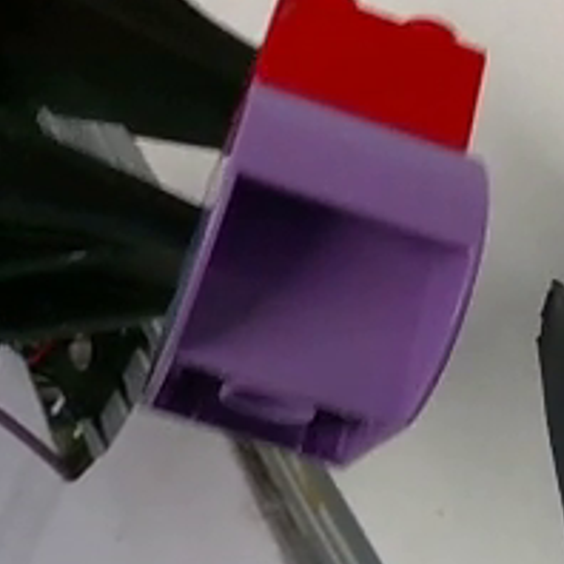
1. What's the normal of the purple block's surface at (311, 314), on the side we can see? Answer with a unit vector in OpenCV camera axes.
x=0.10, y=-0.06, z=-0.99
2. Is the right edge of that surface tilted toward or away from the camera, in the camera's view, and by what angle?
7° away from the camera.
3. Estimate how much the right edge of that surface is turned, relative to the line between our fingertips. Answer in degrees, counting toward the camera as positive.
-7
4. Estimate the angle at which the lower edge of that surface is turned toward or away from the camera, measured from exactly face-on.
2° toward the camera.
